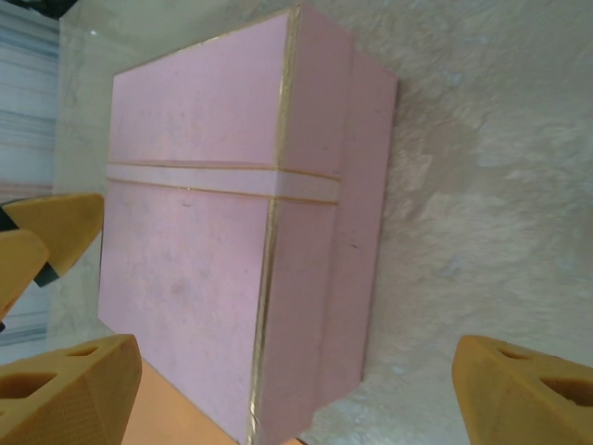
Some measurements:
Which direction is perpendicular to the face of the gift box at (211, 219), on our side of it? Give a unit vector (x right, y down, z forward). [-0.68, -0.01, -0.73]
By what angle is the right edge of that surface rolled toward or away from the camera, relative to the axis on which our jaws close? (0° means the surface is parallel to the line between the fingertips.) 42 deg toward
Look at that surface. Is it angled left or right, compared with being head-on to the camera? Left
